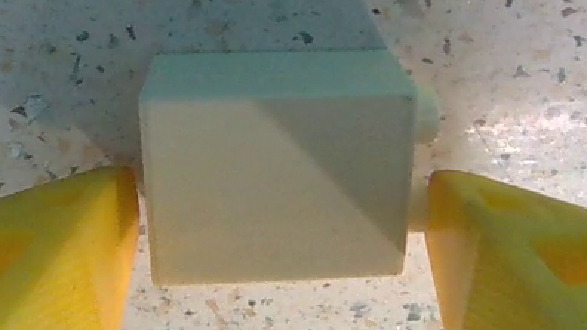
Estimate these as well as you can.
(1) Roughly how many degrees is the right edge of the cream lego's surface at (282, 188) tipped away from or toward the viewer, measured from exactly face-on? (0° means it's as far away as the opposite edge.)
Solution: away by 5 deg
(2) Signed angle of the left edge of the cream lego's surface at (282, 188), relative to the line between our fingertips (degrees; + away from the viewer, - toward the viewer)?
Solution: -5
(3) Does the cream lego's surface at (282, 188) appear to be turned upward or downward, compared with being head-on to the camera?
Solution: down
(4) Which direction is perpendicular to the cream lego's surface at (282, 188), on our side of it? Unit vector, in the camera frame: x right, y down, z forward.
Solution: [0.10, 0.49, -0.87]
